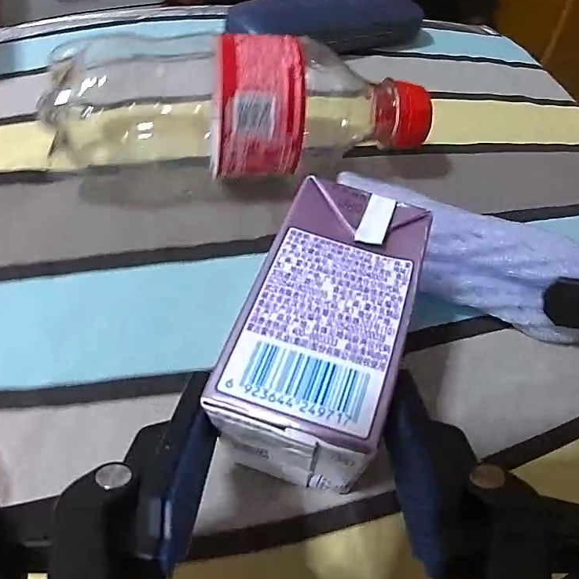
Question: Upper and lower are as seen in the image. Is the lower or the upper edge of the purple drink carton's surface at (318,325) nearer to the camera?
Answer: lower

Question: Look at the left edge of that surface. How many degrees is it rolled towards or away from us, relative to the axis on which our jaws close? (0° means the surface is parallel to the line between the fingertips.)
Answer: 5° towards

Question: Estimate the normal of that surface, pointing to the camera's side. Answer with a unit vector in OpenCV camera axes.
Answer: (0.09, -0.55, -0.83)

